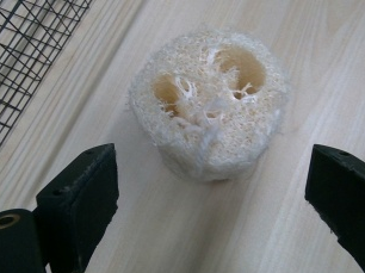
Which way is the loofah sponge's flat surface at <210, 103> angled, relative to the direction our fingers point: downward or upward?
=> Up.
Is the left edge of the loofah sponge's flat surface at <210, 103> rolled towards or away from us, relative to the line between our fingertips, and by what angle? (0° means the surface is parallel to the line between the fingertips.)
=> Away by 3°.
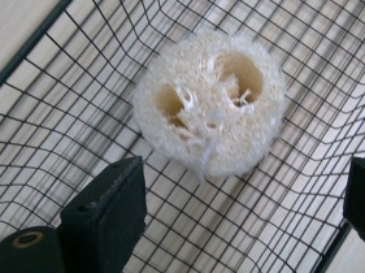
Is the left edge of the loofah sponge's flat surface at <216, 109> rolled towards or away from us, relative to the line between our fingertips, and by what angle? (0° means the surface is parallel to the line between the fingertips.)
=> Away by 2°.
